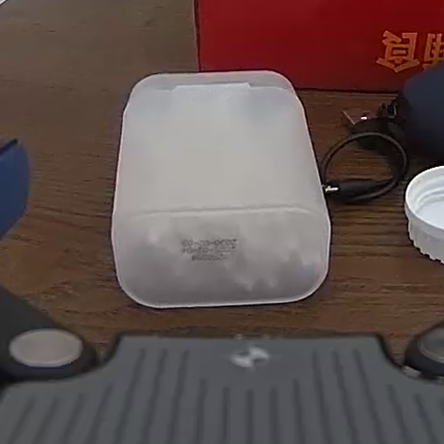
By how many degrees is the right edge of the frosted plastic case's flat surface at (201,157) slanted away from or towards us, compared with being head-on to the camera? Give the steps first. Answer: Normal (right, down, forward): x=0.01, y=-0.73, z=-0.69
Result: 0°
